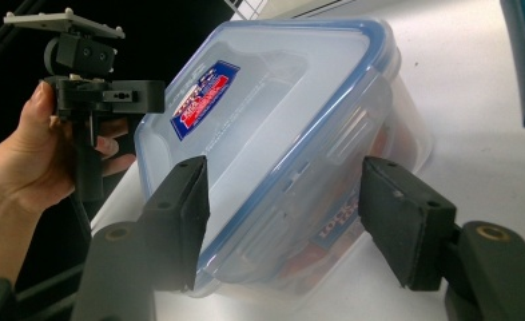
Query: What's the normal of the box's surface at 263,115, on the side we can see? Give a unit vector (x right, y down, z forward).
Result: [-0.65, -0.49, -0.59]
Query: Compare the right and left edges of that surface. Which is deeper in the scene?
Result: Left.
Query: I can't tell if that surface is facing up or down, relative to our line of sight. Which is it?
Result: Up.
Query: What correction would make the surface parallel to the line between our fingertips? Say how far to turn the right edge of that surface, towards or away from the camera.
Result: Turn it away from the camera by 41°.
